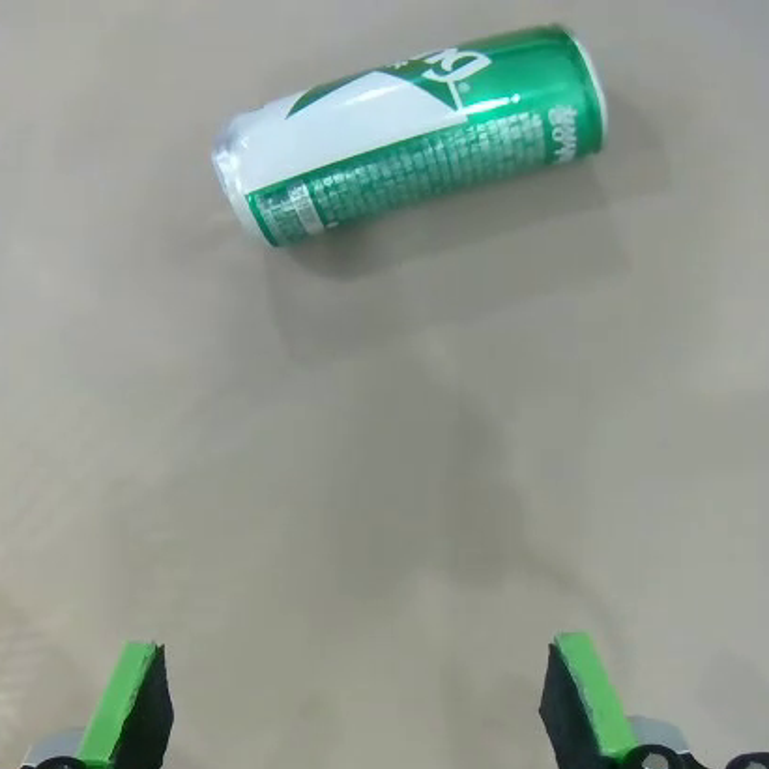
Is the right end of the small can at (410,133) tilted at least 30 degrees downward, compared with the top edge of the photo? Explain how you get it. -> Ends: right (598,80); left (228,200)
Result: No
